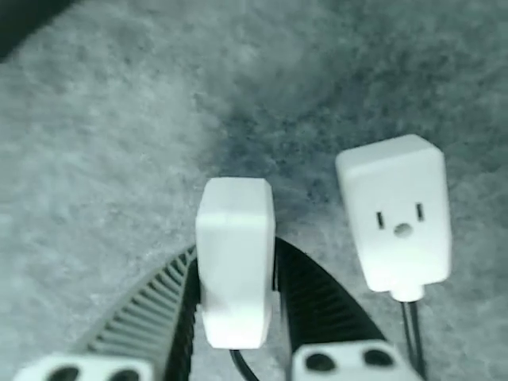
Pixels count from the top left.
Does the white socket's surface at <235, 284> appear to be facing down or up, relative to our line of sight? Down
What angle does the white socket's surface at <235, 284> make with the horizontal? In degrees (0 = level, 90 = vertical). 6°
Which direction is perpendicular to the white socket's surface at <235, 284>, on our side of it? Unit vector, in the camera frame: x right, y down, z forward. [-0.05, 0.40, -0.92]
